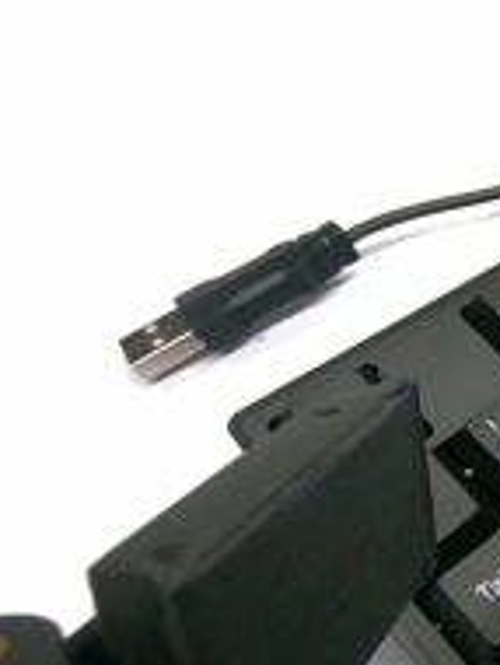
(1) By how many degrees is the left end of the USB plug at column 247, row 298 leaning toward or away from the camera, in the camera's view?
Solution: 3° toward.
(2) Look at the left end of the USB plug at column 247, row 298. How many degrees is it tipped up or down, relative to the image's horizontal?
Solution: 31° down.
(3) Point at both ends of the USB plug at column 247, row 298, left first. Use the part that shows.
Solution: column 132, row 367 and column 349, row 236
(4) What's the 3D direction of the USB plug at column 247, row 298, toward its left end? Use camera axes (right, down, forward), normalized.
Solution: (-0.80, 0.59, -0.04)
